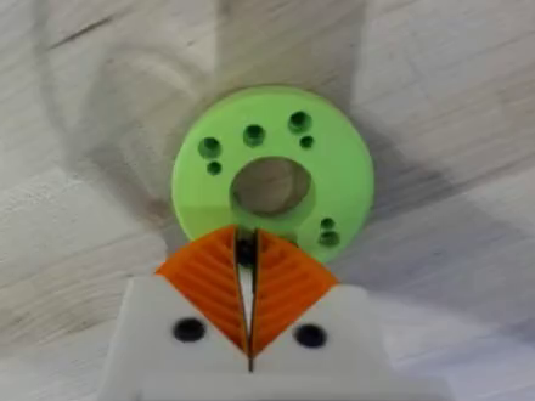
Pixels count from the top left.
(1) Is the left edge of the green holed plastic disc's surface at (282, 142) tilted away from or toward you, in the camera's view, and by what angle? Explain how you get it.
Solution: Normal (right, down, forward): [0.04, 0.44, -0.90]
Result: 4° toward me.
